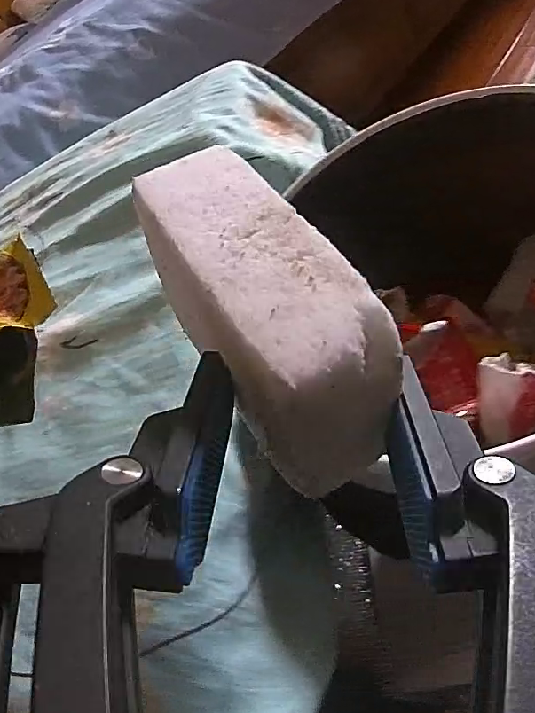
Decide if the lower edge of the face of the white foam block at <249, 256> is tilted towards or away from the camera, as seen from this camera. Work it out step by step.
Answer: Normal (right, down, forward): (-0.14, -0.49, -0.86)
Result: towards
